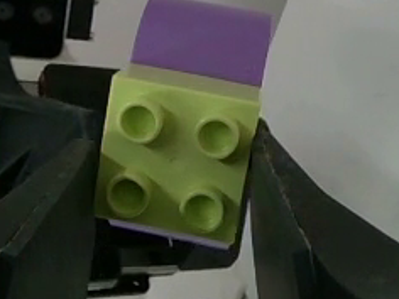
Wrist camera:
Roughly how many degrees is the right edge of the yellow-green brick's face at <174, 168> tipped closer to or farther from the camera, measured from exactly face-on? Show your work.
Normal (right, down, forward): (-0.05, 0.19, -0.98)
Result: Closer by 5 degrees.
